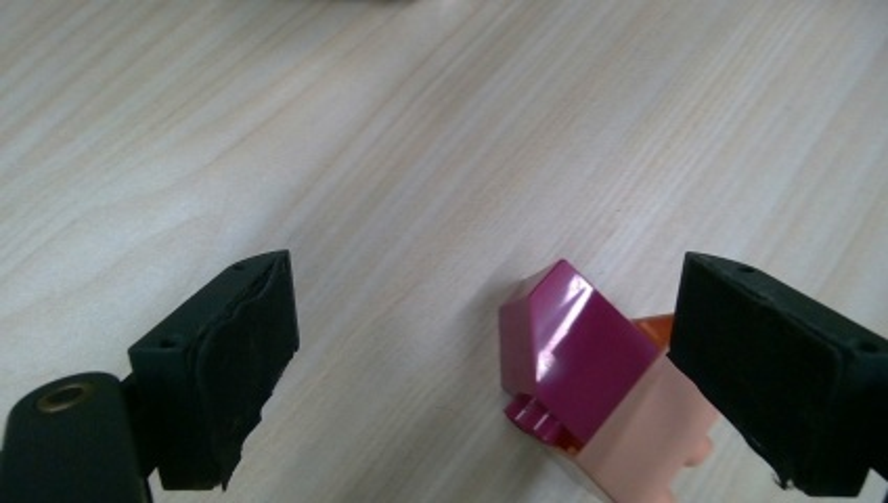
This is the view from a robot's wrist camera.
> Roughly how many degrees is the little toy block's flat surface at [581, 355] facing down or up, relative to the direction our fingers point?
Up by 31°
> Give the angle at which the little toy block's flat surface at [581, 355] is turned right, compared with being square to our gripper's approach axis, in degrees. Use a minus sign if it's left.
4
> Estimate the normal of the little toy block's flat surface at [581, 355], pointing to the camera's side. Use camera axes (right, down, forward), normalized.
x=0.06, y=-0.23, z=-0.97
